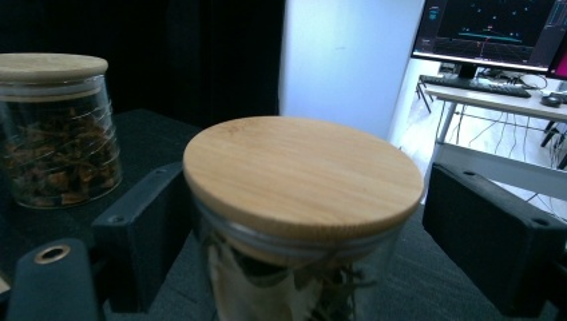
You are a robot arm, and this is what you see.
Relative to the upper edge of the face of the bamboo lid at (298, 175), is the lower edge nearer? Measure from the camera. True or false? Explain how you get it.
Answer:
Normal (right, down, forward): x=0.08, y=-0.87, z=-0.48
Result: True
